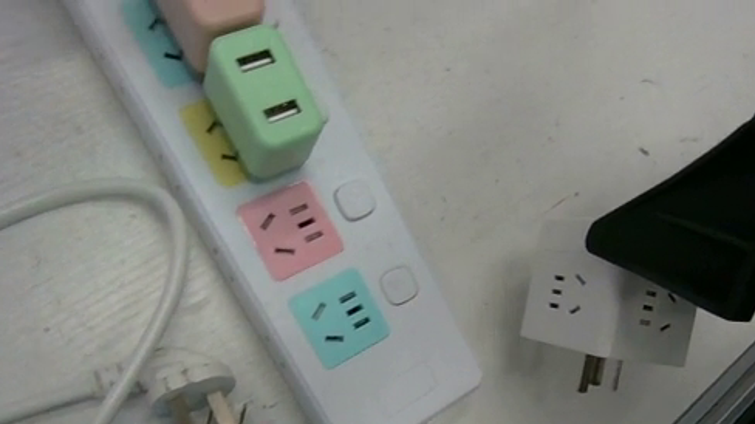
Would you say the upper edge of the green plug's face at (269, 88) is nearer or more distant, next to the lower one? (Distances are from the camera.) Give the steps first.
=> Normal (right, down, forward): (0.29, -0.22, -0.93)
Result: more distant
